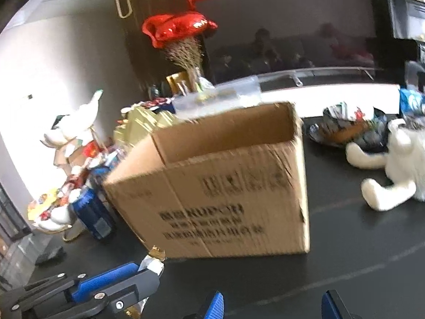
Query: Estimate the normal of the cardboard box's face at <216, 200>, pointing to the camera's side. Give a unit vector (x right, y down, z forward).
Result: x=-0.25, y=0.49, z=-0.83
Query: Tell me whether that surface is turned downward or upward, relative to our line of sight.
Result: Down.
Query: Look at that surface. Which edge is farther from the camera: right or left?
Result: Left.
